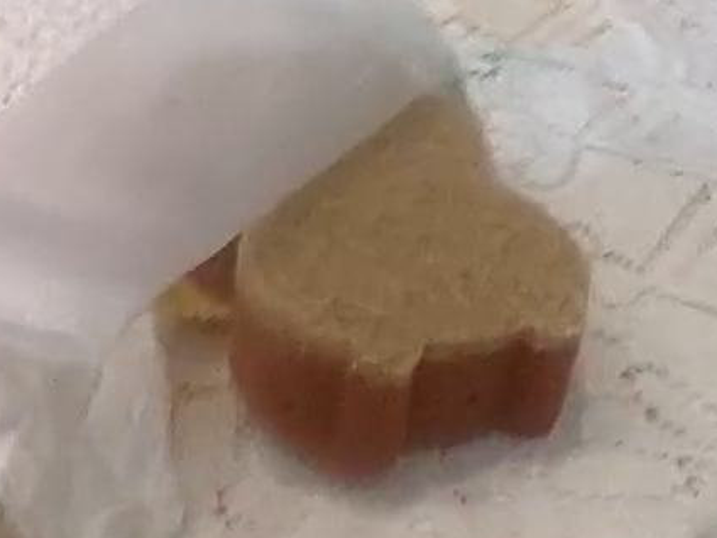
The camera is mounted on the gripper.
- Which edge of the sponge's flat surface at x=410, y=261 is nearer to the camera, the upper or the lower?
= Lower
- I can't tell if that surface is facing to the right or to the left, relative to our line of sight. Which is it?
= Right
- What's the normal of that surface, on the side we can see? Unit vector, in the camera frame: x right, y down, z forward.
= (0.11, -0.76, -0.64)
